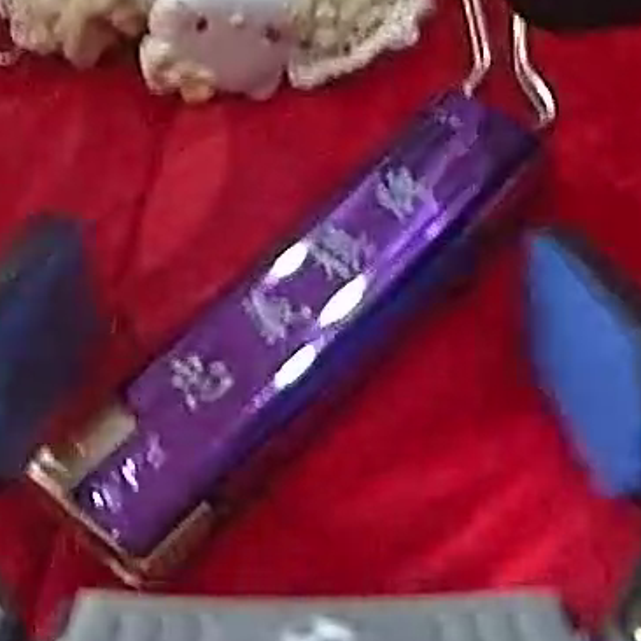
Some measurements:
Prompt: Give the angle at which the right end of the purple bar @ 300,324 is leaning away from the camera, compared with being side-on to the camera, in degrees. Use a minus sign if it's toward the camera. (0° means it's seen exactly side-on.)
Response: 26

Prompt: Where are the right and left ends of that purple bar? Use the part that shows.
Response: 510,112 and 84,529

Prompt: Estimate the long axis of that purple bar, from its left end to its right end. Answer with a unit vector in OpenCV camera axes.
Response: [0.64, -0.64, 0.43]

